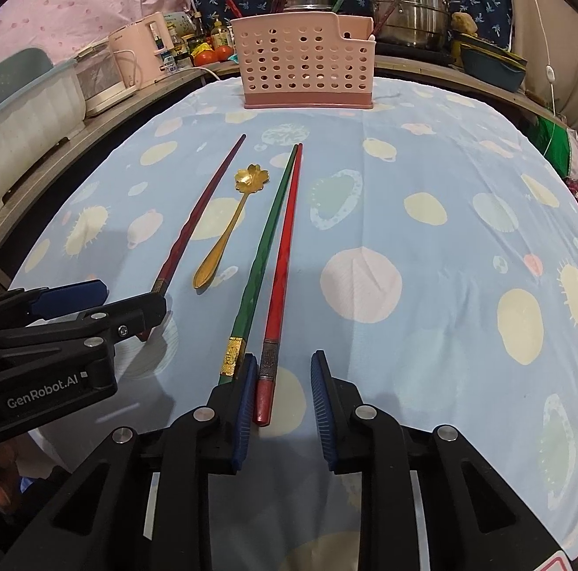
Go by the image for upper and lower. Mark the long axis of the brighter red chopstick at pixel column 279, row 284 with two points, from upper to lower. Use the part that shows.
column 300, row 144 and column 259, row 426

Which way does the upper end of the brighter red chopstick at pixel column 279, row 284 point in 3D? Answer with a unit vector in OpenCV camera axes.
x=0.10, y=-0.82, z=0.57

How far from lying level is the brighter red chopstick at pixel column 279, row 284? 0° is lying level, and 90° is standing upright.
1°

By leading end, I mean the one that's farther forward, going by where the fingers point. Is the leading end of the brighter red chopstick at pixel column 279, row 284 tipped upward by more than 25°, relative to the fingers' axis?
yep

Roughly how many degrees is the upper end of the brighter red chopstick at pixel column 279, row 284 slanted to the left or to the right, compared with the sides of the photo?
8° right

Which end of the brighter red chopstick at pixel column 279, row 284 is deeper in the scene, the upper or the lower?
upper

